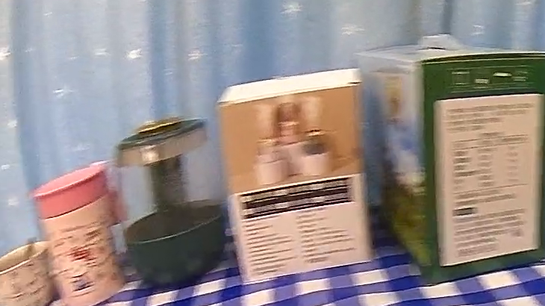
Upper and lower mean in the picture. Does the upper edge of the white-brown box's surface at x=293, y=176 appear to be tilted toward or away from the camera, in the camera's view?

toward

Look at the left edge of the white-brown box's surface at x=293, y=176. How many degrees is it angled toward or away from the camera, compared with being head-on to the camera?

4° away

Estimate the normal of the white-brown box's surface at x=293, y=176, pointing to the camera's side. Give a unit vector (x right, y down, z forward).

[-0.10, 0.19, -0.98]

